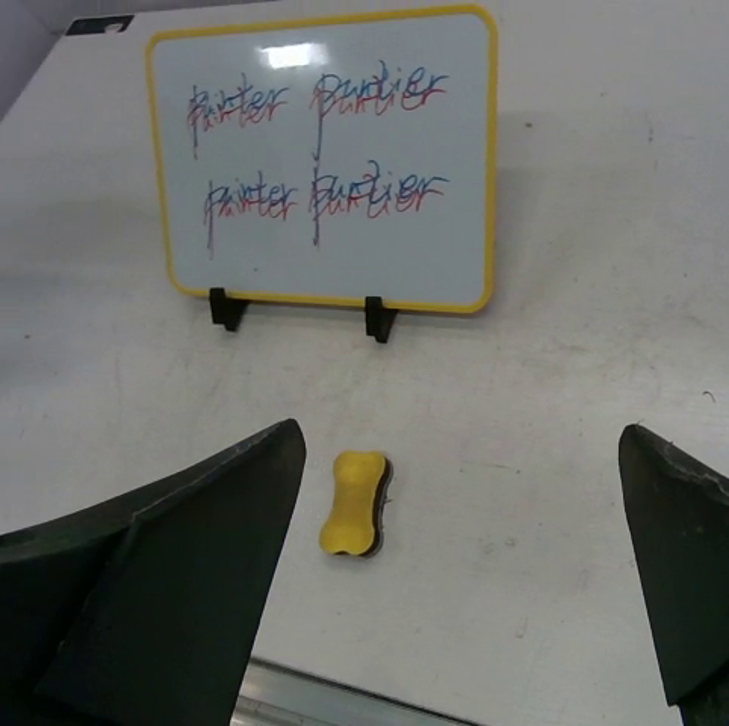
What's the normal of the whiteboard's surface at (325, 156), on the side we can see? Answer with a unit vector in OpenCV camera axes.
[-0.47, 0.21, -0.86]

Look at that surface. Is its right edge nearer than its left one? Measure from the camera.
Yes

